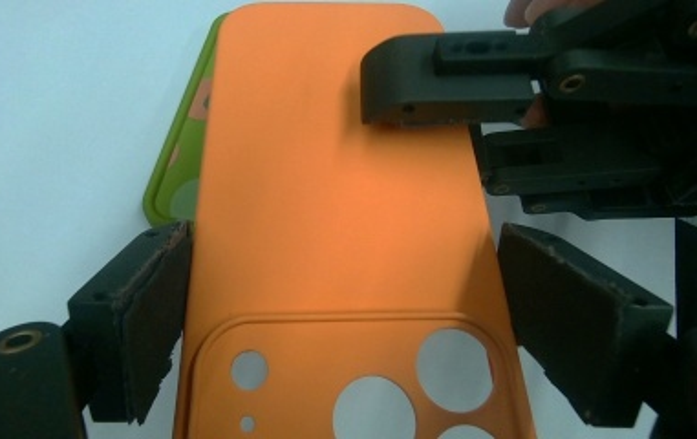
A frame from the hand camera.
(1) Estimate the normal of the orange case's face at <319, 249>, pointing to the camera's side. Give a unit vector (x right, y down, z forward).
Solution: (0.11, -0.42, -0.90)
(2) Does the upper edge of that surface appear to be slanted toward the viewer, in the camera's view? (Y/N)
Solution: N
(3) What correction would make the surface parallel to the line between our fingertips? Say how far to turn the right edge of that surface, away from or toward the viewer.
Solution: turn it 1 degree toward the viewer
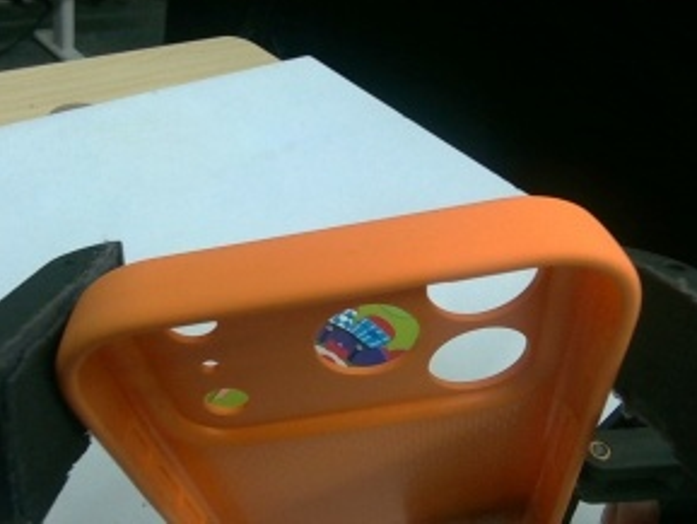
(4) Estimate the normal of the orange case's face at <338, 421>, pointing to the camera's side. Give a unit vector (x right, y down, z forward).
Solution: (0.08, 0.61, -0.79)
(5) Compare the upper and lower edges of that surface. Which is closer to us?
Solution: the upper edge
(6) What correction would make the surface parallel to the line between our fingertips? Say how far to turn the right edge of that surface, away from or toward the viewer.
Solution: turn it 1 degree toward the viewer
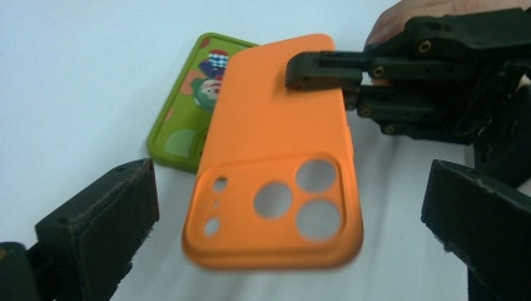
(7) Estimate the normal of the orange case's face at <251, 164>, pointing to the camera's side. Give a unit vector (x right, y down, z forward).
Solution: (-0.22, -0.61, -0.76)
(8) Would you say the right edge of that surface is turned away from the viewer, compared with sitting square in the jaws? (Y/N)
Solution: N
